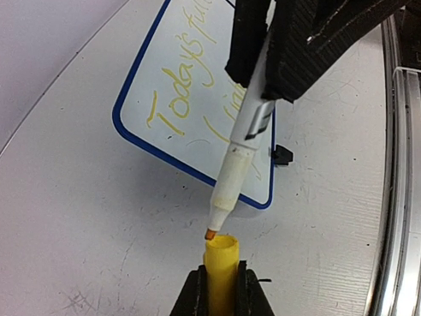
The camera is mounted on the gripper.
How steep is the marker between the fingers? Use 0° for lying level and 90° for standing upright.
35°

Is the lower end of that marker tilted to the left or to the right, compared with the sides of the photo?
left

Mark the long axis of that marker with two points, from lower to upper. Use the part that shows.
(x=212, y=241) and (x=271, y=36)

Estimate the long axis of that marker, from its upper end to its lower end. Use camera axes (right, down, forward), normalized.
[-0.26, 0.95, 0.17]

